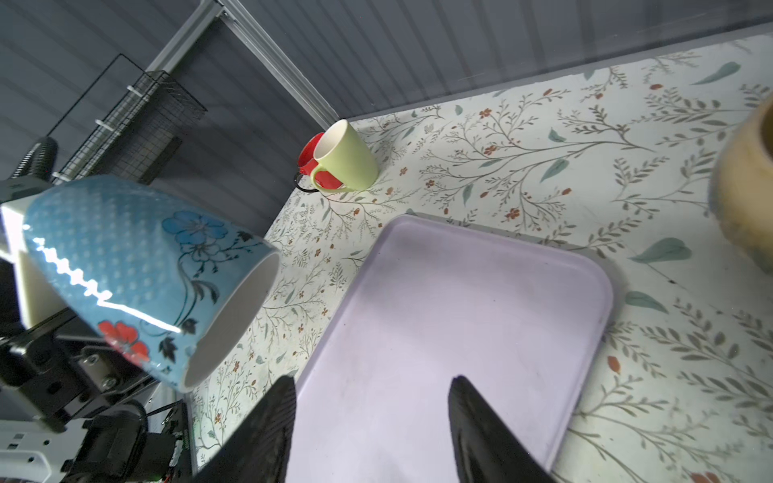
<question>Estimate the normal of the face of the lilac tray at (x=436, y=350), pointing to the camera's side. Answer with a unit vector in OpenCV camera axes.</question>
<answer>[-0.60, -0.49, -0.64]</answer>
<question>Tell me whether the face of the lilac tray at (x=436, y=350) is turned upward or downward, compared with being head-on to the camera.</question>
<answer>up</answer>
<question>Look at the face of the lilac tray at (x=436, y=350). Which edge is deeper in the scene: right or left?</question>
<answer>left</answer>
